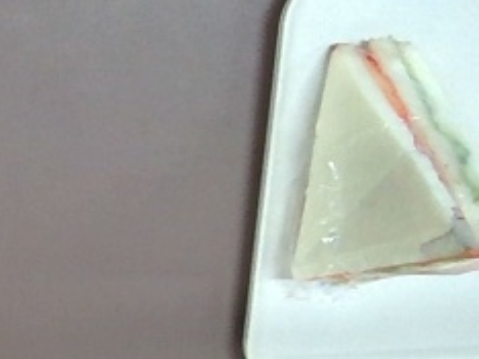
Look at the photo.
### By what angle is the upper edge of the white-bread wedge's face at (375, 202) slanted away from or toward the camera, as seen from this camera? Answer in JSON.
{"direction": "away", "degrees": 2}

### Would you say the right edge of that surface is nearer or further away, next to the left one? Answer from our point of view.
nearer

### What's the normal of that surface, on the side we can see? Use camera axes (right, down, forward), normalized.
(-0.81, -0.02, -0.59)

